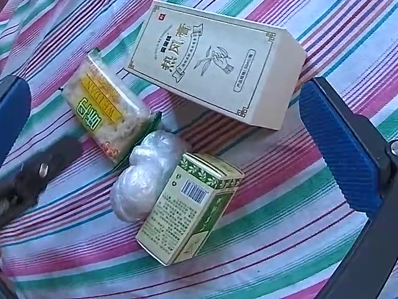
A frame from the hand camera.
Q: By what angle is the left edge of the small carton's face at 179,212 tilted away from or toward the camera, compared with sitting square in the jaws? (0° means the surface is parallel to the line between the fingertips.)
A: Away by 38 degrees.
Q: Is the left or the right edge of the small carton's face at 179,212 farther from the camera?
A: Left.
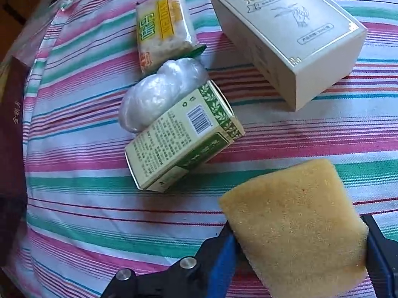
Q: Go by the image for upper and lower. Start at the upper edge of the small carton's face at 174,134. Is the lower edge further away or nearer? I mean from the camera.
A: Nearer.
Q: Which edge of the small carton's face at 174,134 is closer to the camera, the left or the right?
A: Right.
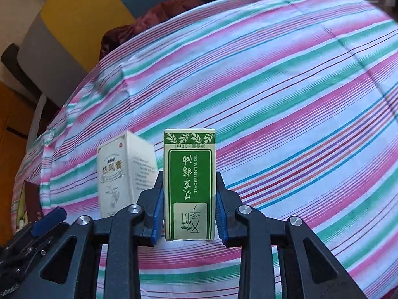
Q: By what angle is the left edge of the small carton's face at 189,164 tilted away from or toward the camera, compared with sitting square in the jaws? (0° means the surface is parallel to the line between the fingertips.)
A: 0 degrees.
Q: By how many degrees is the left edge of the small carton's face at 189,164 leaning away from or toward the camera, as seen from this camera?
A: 0 degrees.
